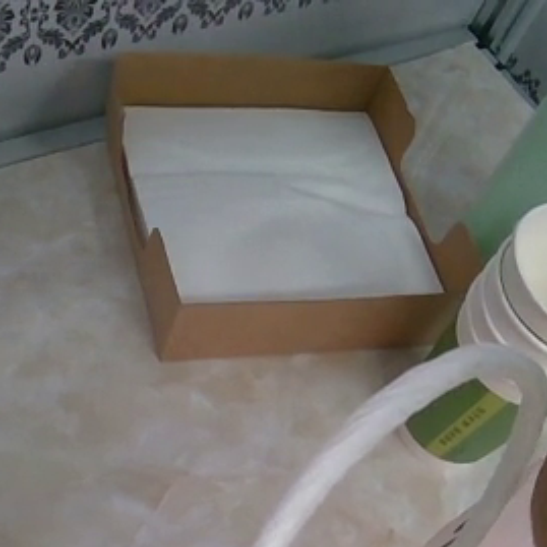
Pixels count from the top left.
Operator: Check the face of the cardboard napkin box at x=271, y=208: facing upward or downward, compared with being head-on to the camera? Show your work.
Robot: Normal (right, down, forward): x=0.31, y=-0.63, z=-0.71
Result: up
